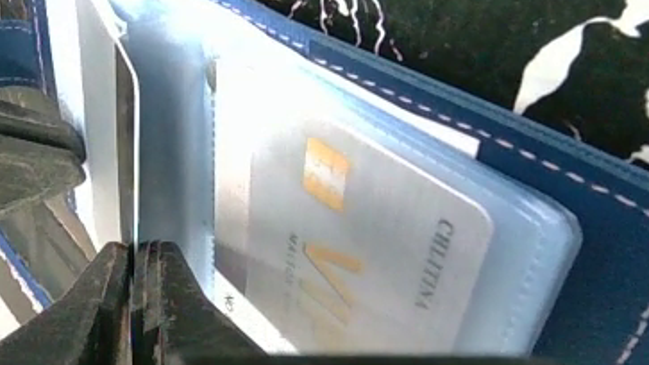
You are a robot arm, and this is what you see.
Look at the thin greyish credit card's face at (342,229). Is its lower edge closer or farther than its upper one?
farther
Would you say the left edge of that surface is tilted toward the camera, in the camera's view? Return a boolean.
false
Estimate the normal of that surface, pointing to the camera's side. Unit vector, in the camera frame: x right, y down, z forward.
[-0.70, 0.36, -0.62]
